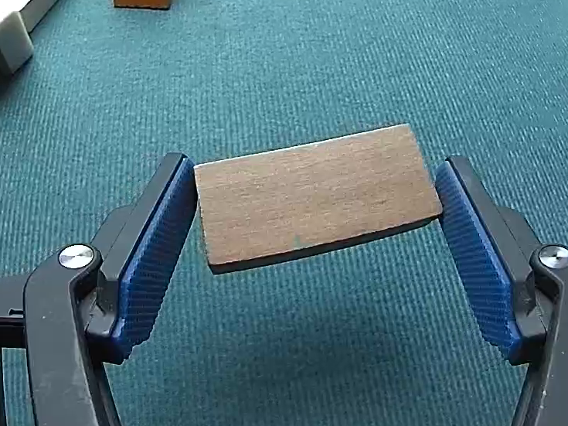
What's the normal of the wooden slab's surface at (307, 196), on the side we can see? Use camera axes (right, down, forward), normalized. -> (-0.04, -0.38, -0.92)
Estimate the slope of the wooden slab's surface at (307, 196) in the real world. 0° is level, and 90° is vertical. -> 6 degrees.
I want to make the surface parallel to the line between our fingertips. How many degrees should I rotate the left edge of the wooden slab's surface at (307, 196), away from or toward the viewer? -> 0 degrees.
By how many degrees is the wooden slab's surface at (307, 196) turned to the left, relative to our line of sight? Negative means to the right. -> 0
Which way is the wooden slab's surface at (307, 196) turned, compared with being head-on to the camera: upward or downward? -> Up.
